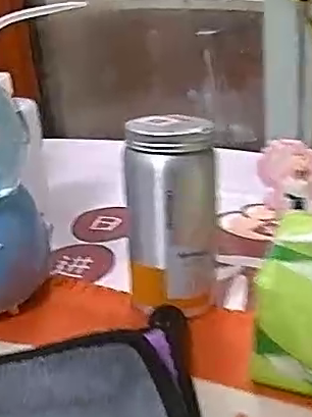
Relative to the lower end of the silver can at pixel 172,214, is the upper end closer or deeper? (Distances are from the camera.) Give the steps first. Ends: upper 167,115; lower 174,314
Axis, lower to upper (right, down, forward): [-0.03, -0.96, -0.28]
Result: Closer.
